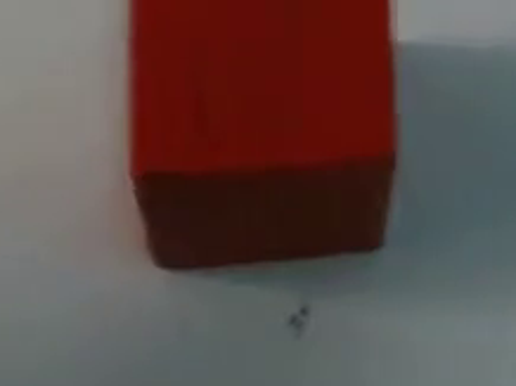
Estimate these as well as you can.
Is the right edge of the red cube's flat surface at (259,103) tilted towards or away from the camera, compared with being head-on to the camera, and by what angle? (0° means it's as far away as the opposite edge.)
2 deg towards

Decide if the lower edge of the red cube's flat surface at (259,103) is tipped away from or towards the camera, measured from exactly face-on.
towards

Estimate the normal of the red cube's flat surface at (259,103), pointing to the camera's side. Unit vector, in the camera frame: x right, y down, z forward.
[-0.04, -0.43, -0.90]

